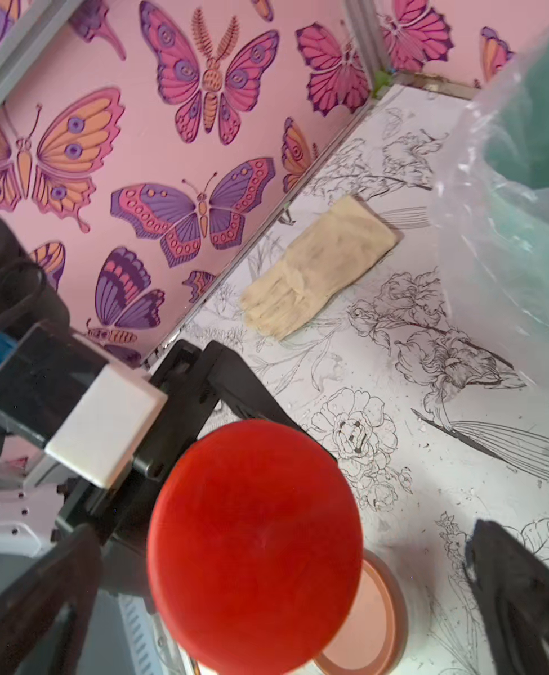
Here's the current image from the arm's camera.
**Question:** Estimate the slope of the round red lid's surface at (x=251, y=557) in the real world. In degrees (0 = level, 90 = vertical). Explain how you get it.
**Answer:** Normal (right, down, forward): [0.12, -0.32, -0.94]
Up: [-0.52, -0.40, -0.76]
Result: 39°

